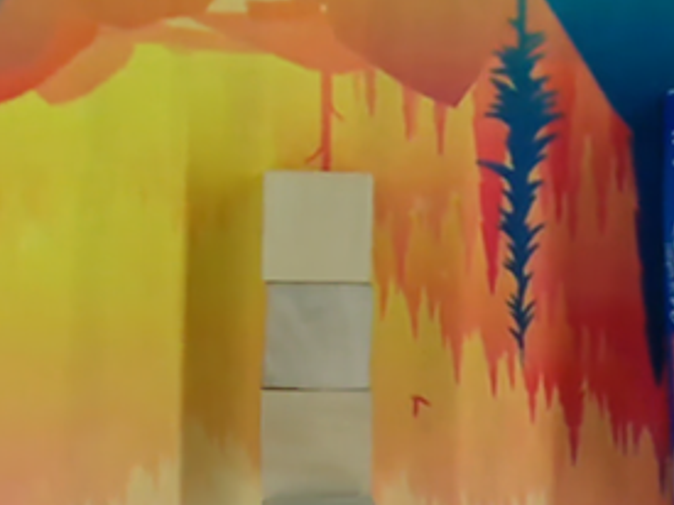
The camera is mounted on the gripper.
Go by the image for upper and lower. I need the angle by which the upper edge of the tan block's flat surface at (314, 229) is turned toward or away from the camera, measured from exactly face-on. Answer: Away by 1 degree.
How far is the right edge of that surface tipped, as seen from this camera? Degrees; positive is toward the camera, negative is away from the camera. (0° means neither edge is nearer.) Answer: -2
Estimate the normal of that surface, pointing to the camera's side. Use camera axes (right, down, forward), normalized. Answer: (0.05, 0.00, -1.00)
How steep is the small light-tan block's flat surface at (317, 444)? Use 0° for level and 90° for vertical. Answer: 4 degrees.
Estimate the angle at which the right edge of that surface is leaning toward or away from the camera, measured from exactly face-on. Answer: 0 degrees.
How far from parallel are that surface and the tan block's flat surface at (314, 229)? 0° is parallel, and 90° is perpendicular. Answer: 4 degrees.
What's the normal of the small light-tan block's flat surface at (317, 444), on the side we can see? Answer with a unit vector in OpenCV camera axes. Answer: (0.03, 0.05, -1.00)
